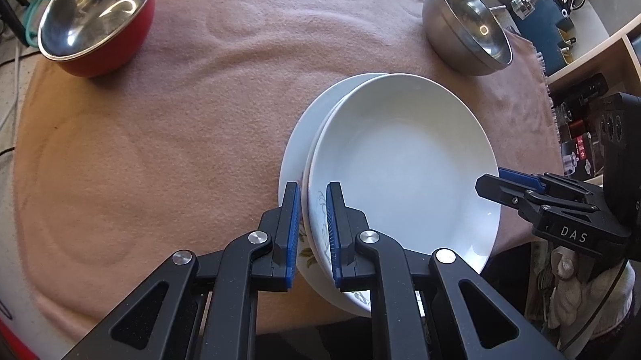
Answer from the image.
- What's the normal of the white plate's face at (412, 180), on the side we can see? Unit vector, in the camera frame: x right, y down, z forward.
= [0.31, -0.02, -0.95]
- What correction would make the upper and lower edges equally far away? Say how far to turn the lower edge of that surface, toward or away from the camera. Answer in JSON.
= {"turn": "away", "degrees": 2}
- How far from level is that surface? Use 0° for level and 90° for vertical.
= 6°
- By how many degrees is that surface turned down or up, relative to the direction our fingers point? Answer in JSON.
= {"direction": "up", "degrees": 29}
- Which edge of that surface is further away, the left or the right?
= right
